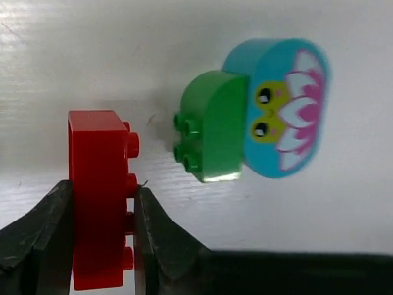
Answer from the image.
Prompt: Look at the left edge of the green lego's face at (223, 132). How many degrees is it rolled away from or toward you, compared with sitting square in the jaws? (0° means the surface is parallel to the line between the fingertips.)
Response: 9 degrees toward me.

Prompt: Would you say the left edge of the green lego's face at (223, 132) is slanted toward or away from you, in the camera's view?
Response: Toward me.

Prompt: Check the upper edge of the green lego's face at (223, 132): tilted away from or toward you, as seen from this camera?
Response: Toward me.

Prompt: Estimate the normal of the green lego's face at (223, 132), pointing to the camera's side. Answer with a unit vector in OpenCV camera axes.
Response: (0.33, 0.27, -0.90)

